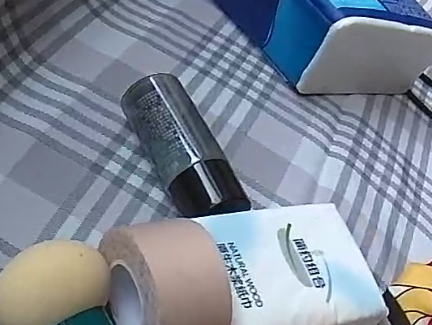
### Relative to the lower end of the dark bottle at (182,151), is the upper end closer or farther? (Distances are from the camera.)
Farther.

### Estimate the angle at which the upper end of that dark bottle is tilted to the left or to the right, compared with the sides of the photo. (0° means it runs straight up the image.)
Left by 31 degrees.

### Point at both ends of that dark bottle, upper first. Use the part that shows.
(138,80) and (224,223)

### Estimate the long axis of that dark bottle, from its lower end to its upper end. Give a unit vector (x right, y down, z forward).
[-0.45, -0.78, 0.45]

